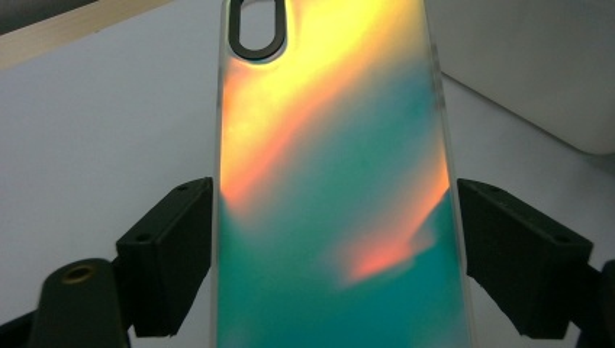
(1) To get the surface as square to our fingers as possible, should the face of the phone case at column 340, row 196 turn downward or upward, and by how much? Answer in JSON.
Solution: {"turn": "down", "degrees": 26}
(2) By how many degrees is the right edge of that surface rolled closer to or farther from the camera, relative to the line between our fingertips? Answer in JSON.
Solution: {"direction": "farther", "degrees": 1}
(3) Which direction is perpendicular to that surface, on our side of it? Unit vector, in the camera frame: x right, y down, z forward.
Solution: [0.01, -0.15, -0.99]
